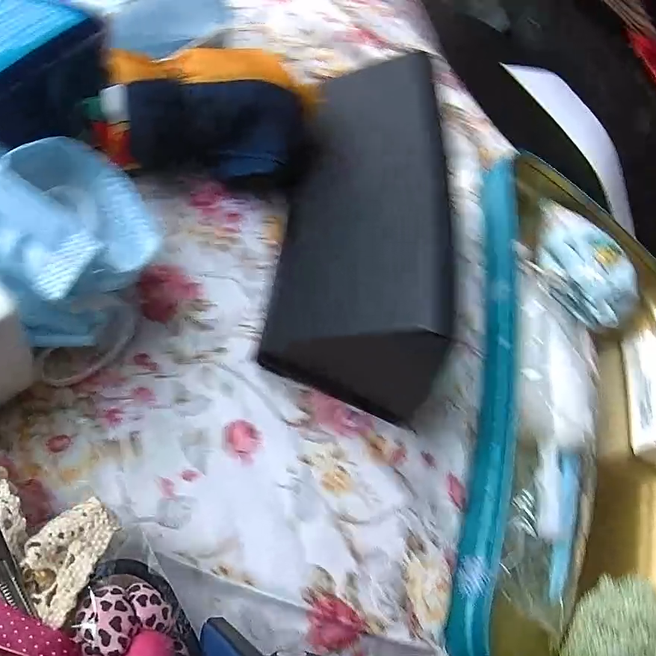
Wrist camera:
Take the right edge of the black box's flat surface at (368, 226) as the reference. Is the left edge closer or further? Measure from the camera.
further
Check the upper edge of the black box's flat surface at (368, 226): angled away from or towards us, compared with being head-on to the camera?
away from us
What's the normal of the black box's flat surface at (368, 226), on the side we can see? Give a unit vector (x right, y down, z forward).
x=-0.47, y=-0.54, z=-0.70
